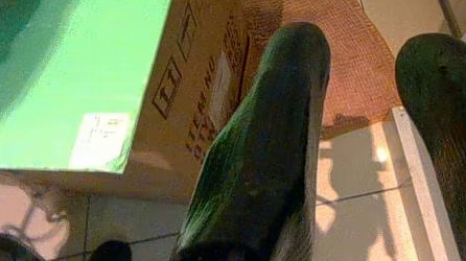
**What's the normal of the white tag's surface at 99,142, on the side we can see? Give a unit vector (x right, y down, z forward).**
[-0.01, -0.26, -0.97]

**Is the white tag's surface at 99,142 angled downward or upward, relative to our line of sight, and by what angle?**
15° upward

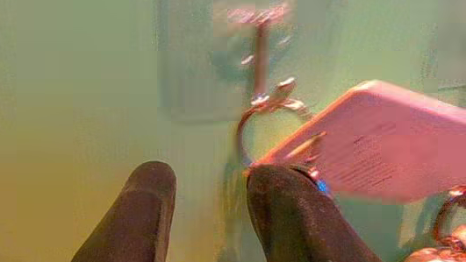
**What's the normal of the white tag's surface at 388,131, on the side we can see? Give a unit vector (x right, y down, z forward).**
[0.00, 0.72, -0.70]

